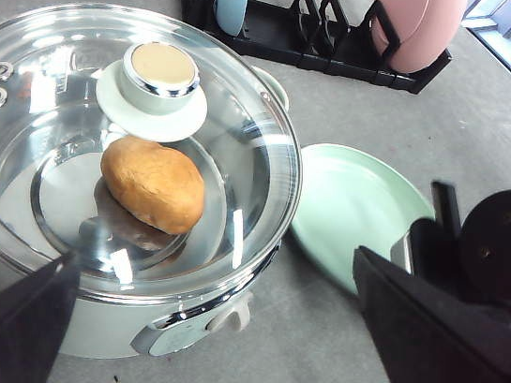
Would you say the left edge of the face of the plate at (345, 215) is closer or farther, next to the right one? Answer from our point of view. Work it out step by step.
Normal (right, down, forward): (0.39, -0.52, -0.76)
Result: Closer
